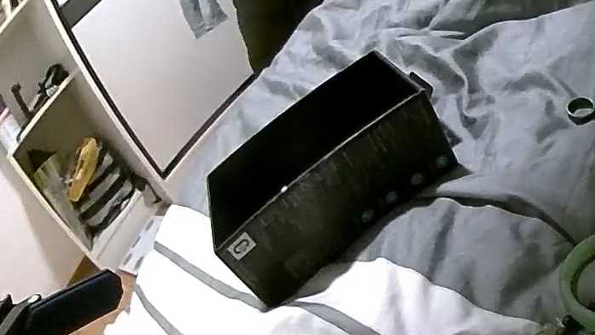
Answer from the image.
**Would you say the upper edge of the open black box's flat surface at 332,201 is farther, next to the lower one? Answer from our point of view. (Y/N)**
N

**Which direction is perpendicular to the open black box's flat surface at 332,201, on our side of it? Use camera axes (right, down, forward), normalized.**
x=0.20, y=0.40, z=-0.89

